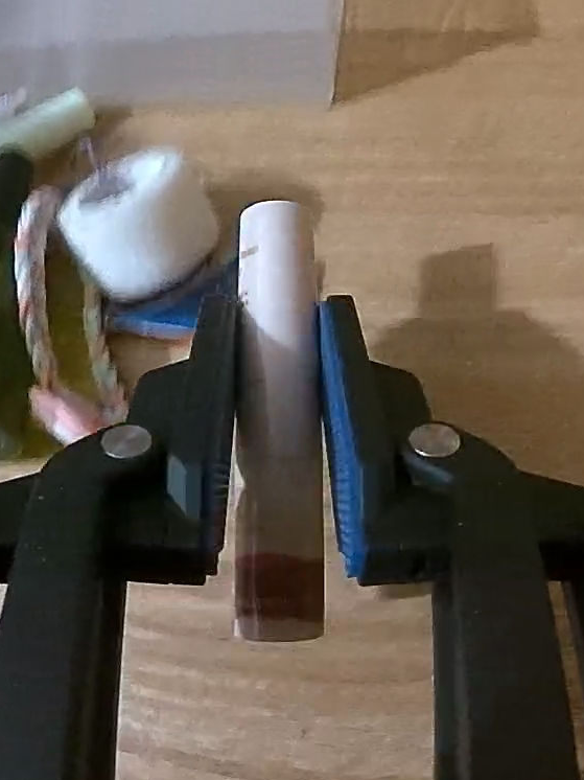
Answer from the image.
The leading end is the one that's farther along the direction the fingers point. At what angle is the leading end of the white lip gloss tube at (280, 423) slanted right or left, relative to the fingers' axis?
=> Right by 1°.
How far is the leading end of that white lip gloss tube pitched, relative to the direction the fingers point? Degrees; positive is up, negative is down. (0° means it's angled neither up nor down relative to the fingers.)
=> 37
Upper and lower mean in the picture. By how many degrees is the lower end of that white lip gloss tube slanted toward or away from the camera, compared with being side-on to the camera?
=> Toward by 17°.
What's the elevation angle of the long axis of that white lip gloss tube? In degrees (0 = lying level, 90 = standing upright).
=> 6°.
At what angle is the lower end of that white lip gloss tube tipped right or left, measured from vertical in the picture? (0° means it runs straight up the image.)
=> 0°.
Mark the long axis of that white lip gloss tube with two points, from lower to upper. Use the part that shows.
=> (278, 642) and (280, 200)
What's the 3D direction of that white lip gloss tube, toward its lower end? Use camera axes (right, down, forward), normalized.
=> x=0.01, y=0.95, z=-0.31
